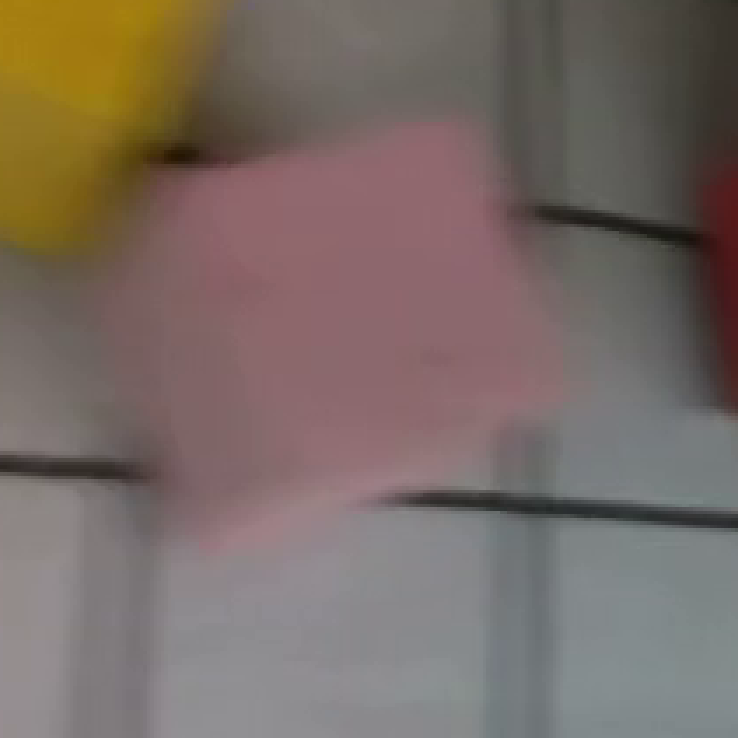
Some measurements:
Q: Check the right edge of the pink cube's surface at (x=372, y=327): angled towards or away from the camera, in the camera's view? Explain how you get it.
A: Normal (right, down, forward): [0.27, -0.37, -0.89]
Result: away from the camera
